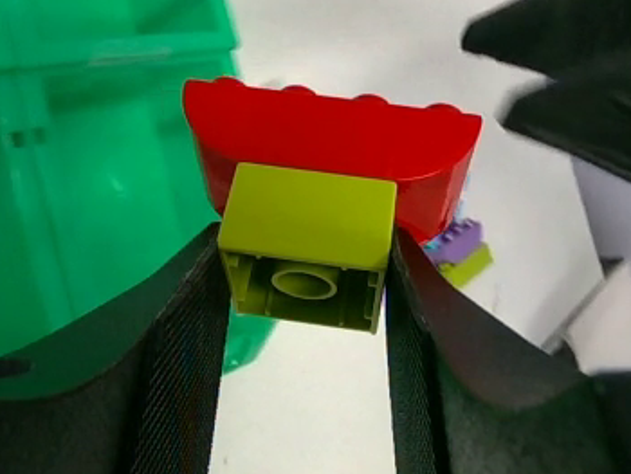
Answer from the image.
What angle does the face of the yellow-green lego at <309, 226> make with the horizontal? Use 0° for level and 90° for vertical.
47°
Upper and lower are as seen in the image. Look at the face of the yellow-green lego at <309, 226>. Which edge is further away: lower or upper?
The upper edge
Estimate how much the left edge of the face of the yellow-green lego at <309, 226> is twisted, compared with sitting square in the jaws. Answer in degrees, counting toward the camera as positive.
1
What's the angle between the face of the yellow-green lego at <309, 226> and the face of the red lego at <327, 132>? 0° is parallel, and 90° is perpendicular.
1°
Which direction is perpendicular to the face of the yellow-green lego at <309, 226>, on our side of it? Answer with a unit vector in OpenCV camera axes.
(-0.01, -0.38, -0.92)
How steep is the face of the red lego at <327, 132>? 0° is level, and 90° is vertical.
48°
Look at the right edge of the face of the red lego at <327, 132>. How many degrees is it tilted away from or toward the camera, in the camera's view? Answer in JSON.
{"direction": "toward", "degrees": 1}
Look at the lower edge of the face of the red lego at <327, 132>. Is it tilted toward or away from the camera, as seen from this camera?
Toward
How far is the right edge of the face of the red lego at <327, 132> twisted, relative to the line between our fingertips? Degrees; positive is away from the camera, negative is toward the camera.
0
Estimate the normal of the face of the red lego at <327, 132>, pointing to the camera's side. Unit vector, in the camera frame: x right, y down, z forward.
(-0.03, -0.41, -0.91)
